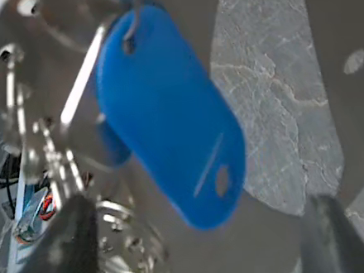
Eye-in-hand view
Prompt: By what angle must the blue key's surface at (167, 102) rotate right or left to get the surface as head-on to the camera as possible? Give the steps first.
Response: Normal (right, down, forward): x=0.43, y=0.13, z=-0.89
Result: Turn it 24° left.

